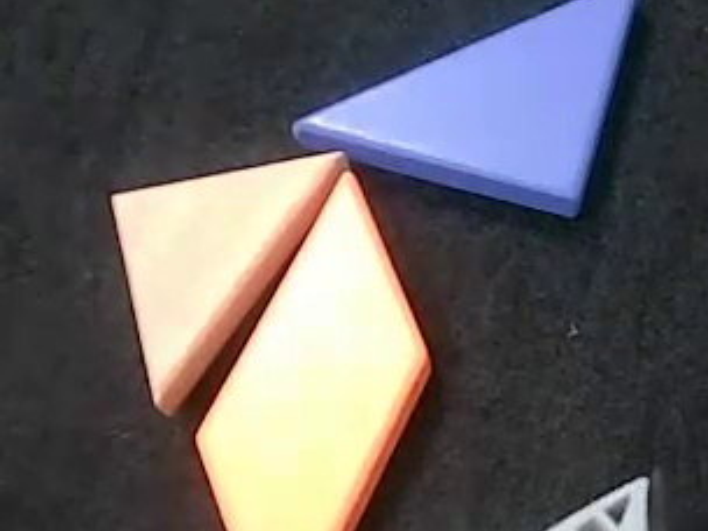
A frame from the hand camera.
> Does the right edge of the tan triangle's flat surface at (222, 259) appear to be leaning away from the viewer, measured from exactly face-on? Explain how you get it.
Normal (right, down, forward): [-0.13, -0.40, -0.91]
Result: no
